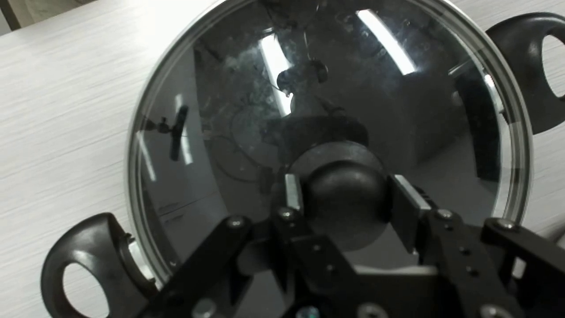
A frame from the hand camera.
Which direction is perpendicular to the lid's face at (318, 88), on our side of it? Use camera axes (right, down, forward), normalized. x=0.01, y=0.14, z=-0.99
